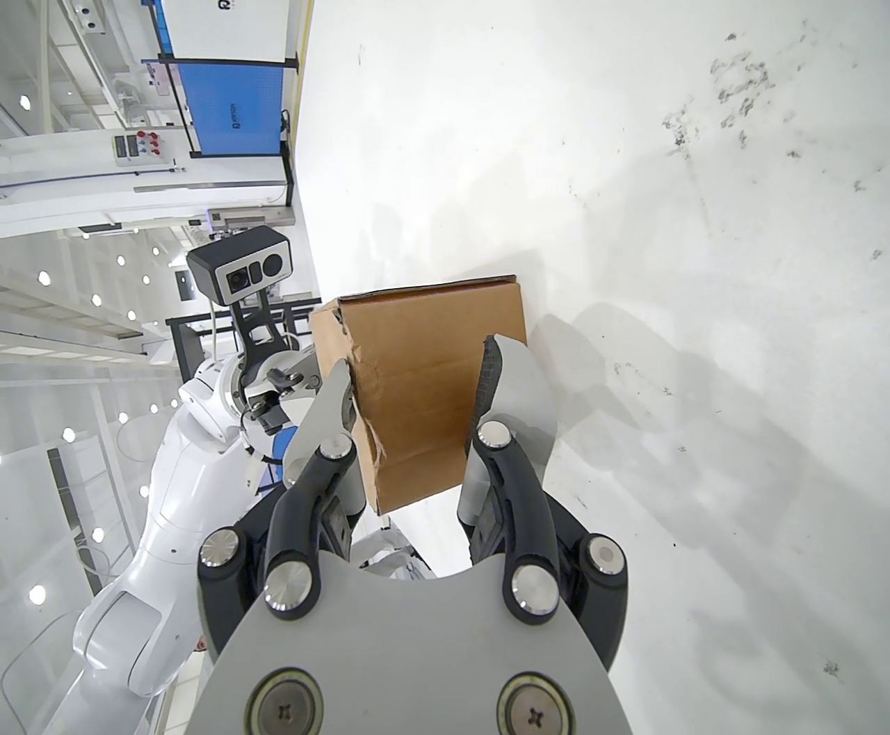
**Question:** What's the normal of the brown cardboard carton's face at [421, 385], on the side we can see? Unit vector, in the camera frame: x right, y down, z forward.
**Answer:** x=0.41, y=0.17, z=-0.90

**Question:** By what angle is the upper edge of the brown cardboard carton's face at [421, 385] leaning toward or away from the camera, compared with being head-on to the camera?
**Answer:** toward by 13 degrees

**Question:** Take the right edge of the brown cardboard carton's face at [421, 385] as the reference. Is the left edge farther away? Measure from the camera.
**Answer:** nope

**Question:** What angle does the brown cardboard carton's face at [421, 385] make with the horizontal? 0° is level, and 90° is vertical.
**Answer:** 85 degrees

